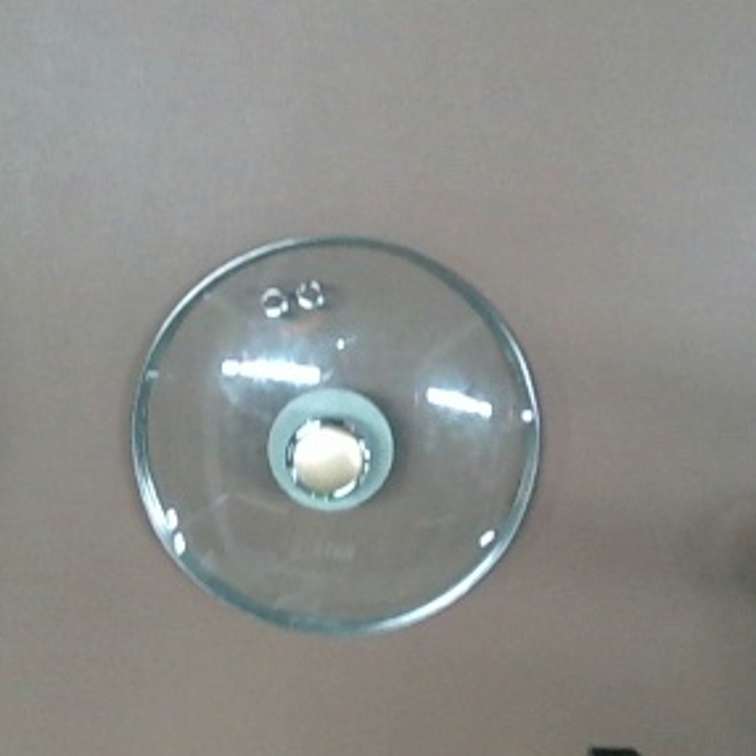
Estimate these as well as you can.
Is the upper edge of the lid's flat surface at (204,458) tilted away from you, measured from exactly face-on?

nope

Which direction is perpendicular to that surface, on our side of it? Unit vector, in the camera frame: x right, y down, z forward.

[0.00, 0.14, -0.99]

